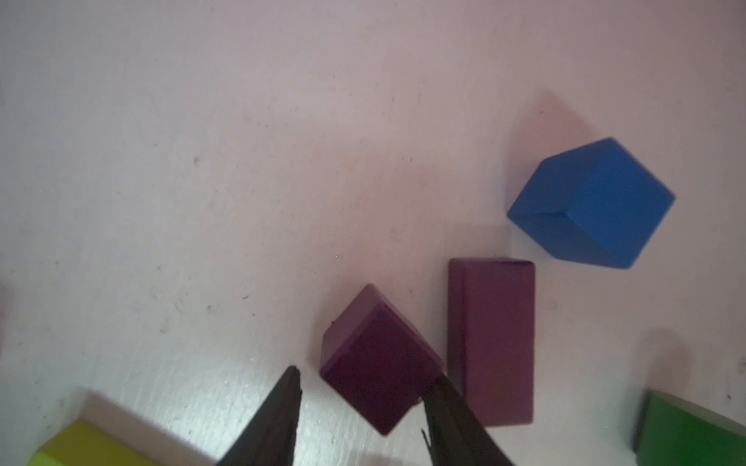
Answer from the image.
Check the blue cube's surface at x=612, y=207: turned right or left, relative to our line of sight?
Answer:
Right
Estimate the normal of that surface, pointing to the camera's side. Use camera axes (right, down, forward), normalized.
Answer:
[0.09, 0.03, -1.00]
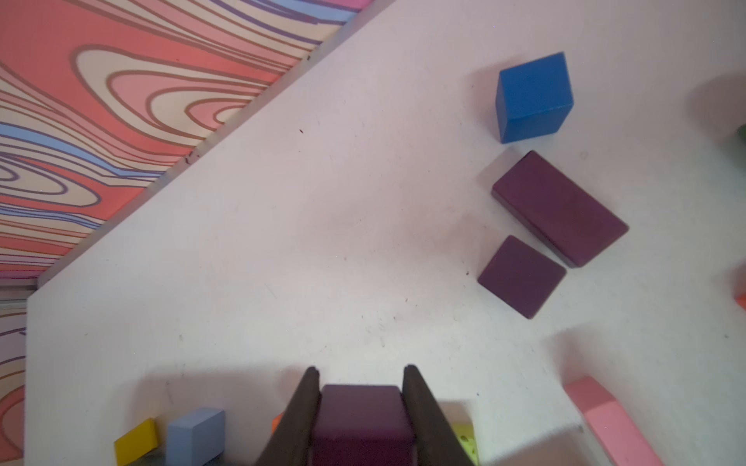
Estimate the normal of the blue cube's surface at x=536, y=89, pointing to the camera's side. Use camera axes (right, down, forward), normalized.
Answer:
[-0.34, -0.12, -0.93]
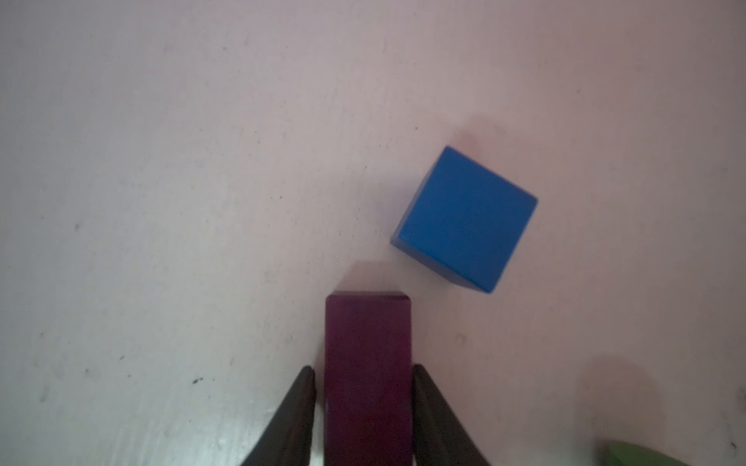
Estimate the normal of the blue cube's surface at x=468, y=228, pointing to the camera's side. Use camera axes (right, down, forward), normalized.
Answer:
[0.00, -0.10, -1.00]
